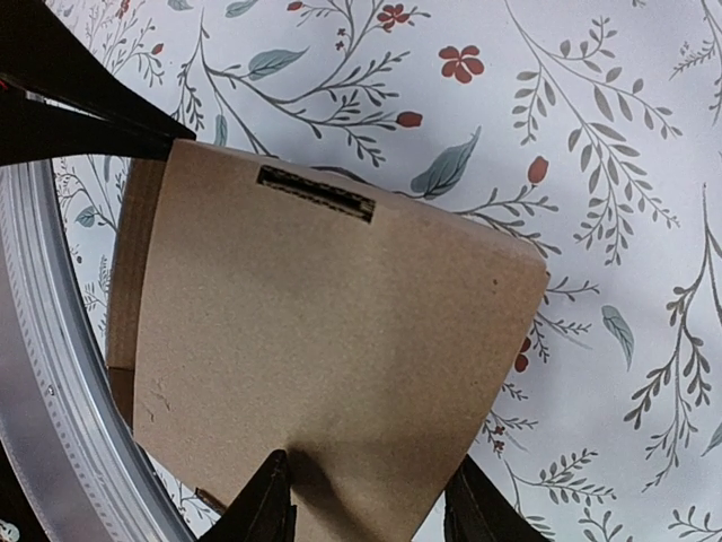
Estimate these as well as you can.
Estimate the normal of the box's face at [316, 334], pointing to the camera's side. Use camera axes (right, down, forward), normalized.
(-0.38, 0.11, -0.92)
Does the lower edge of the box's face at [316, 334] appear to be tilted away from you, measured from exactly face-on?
yes
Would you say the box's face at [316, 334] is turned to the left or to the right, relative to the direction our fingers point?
left
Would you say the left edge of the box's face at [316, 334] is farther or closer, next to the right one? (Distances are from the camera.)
farther
